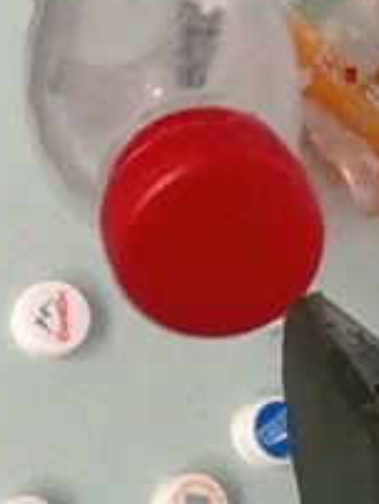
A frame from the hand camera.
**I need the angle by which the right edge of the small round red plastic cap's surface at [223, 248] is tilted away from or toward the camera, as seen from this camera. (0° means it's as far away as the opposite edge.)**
13 degrees away

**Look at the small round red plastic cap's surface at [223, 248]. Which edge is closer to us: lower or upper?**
upper

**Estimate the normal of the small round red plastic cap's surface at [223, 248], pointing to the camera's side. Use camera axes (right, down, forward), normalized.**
(0.18, 0.38, -0.91)

